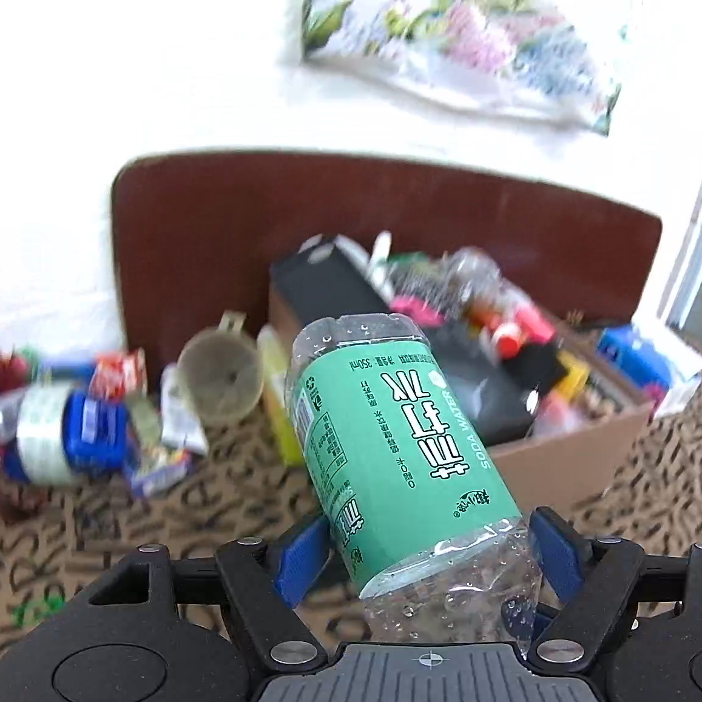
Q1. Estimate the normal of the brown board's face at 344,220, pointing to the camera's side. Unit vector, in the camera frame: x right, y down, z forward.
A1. [0.38, 0.46, -0.80]

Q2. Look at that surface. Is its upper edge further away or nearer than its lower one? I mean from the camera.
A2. Nearer

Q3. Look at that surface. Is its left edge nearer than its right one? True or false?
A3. True

